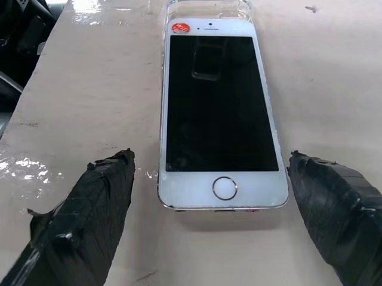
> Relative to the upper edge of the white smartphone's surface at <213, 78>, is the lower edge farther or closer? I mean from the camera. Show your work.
Normal (right, down, forward): (0.06, -0.42, -0.90)
Result: Closer
